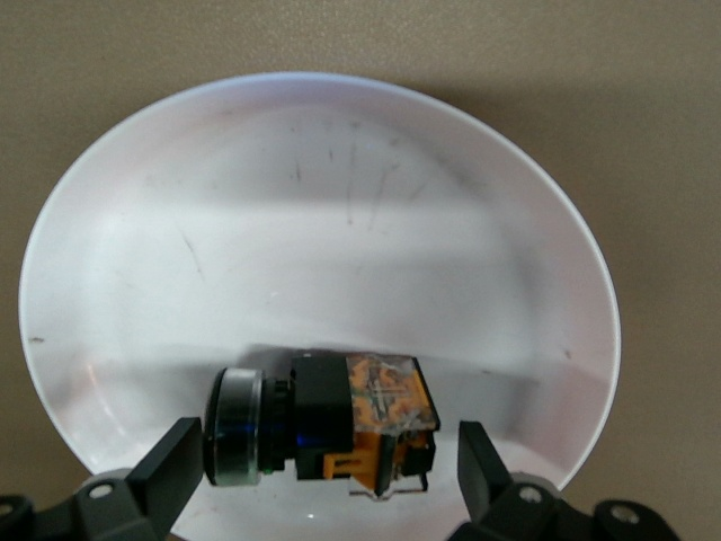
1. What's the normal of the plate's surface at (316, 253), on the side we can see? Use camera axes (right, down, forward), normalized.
(-0.05, 0.41, -0.91)
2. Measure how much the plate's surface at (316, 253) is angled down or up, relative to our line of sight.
Down by 22 degrees.
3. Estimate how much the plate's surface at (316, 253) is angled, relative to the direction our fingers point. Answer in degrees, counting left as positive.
3
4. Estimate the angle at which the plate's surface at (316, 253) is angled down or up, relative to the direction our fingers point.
Down by 18 degrees.
